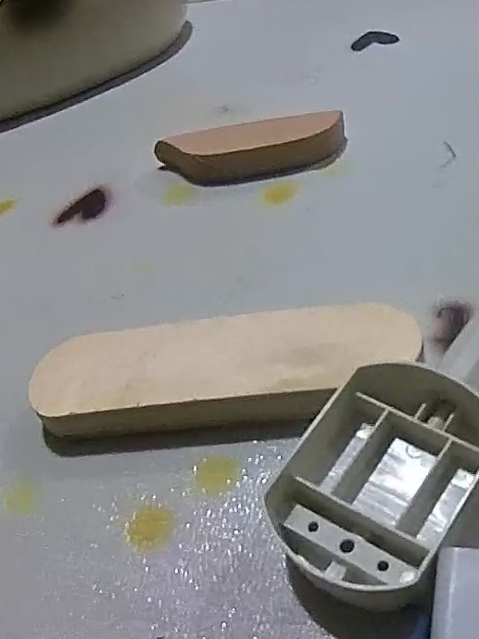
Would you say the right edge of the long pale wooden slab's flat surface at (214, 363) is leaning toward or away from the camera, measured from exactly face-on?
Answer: Toward.
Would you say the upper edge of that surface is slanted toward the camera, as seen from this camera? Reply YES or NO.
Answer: NO
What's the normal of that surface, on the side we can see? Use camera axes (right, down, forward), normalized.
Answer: (-0.26, -0.69, -0.68)
